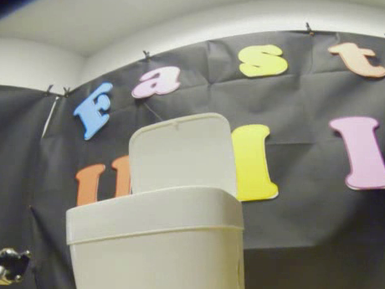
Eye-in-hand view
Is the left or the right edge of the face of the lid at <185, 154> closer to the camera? right
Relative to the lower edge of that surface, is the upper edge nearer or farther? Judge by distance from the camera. farther
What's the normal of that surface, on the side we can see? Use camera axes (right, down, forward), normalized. [-0.32, -0.31, -0.89]
